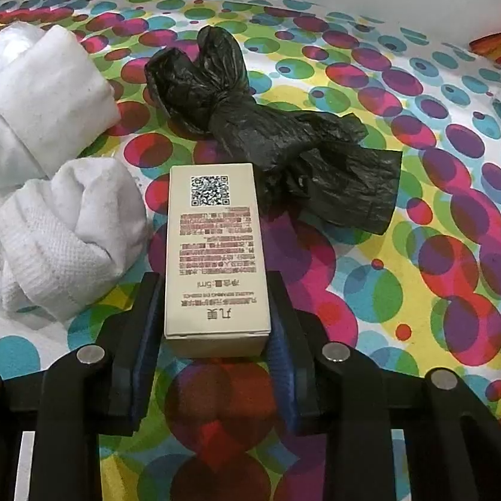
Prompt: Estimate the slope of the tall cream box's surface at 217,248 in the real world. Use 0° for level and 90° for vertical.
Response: 2°

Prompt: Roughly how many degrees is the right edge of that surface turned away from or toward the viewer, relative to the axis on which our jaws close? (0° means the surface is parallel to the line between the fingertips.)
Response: toward the viewer by 4°

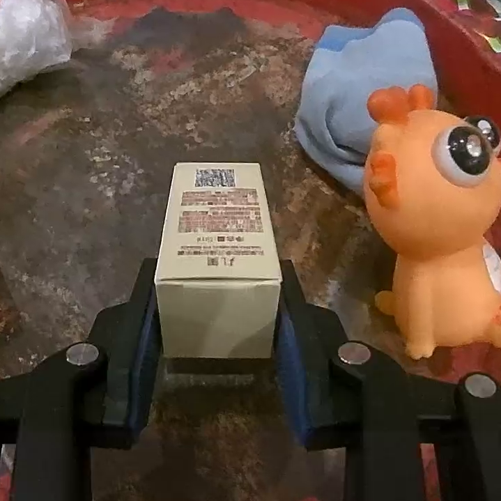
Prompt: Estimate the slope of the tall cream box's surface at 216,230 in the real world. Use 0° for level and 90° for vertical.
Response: 25°

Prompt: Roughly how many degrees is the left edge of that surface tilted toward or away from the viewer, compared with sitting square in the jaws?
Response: away from the viewer by 2°

